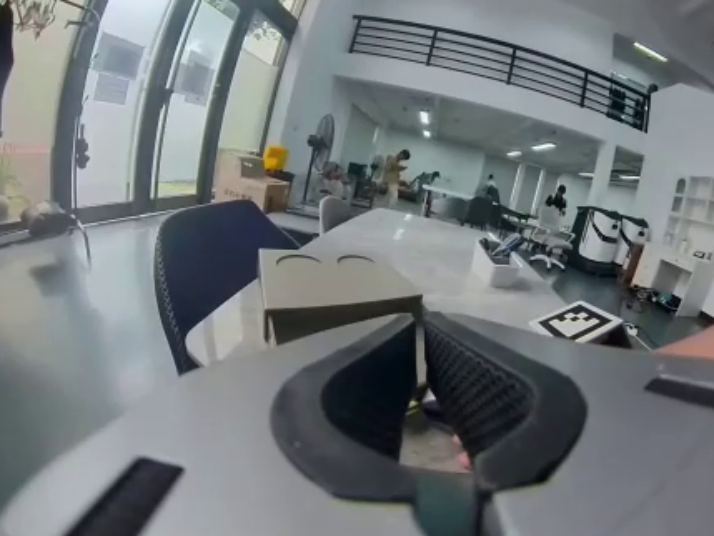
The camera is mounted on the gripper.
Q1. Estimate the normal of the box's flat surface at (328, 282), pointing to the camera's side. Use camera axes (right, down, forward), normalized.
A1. x=0.16, y=-0.90, z=-0.42

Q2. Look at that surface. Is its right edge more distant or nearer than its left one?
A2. More distant

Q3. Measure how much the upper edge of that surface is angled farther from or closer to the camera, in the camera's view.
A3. 61° farther

